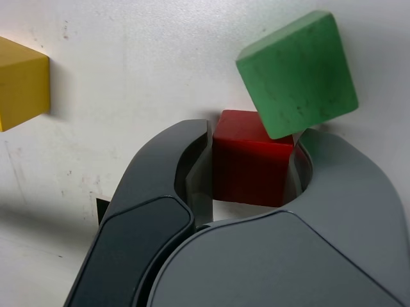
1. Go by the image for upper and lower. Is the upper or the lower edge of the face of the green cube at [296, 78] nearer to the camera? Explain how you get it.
Normal (right, down, forward): [-0.20, 0.47, -0.86]
Result: upper
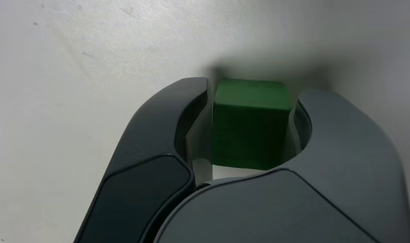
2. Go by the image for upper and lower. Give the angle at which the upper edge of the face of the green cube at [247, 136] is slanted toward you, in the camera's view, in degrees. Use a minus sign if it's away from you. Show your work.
Normal (right, down, forward): [-0.14, 0.38, -0.92]
Result: 26
